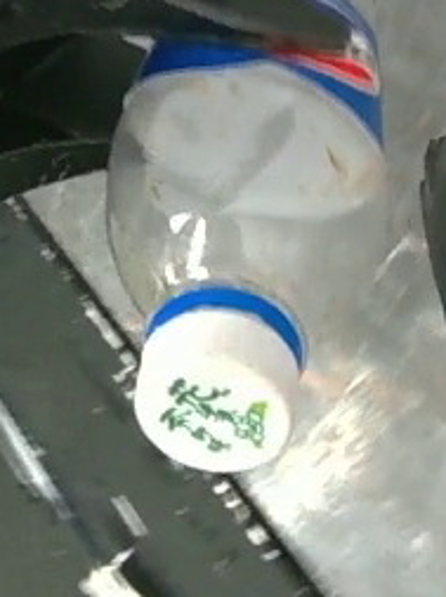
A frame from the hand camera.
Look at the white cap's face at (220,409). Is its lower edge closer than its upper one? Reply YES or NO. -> NO
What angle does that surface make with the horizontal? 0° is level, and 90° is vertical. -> 45°
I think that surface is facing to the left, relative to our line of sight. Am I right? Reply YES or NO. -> YES
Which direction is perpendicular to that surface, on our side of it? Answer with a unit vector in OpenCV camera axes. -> x=-0.16, y=0.57, z=-0.81
